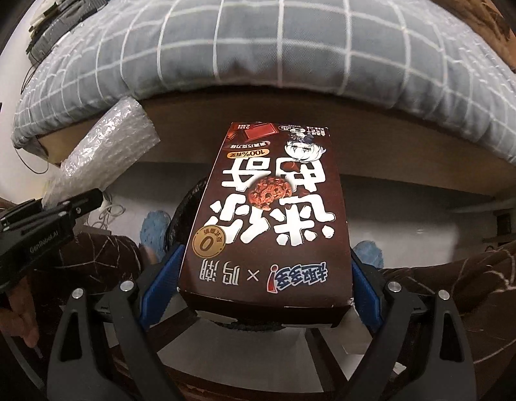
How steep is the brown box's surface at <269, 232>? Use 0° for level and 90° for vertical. 23 deg
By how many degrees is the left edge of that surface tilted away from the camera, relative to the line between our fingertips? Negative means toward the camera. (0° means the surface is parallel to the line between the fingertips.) 2
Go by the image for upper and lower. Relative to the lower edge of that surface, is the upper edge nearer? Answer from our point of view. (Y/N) N
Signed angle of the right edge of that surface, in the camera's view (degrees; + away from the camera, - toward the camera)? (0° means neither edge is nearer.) 0
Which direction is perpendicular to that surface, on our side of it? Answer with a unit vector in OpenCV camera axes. (-0.05, -0.59, -0.80)
